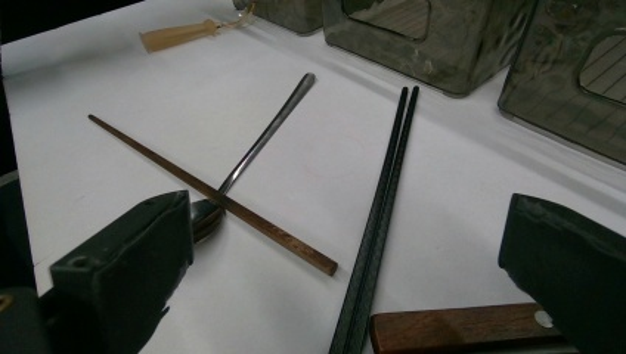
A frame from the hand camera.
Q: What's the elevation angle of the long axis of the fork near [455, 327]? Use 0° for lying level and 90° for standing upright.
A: 1°
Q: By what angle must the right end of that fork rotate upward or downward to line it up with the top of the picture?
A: Turn it downward by 2°
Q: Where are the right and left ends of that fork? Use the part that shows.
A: [558, 323] and [369, 330]
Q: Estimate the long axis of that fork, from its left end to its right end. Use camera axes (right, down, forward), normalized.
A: [0.99, -0.08, -0.08]
